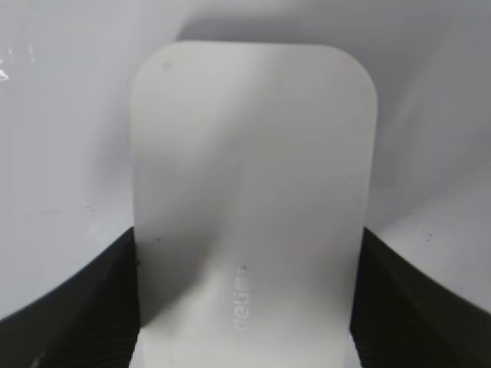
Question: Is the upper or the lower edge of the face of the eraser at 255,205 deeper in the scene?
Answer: lower

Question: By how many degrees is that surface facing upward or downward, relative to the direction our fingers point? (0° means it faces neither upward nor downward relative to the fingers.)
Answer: up by 11°

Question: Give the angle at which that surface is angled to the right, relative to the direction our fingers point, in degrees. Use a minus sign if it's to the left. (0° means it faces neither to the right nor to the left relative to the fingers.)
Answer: -6

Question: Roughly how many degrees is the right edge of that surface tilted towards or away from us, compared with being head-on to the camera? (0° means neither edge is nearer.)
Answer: towards by 3°

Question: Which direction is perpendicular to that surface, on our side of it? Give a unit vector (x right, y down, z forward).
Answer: [-0.07, 0.26, -0.96]

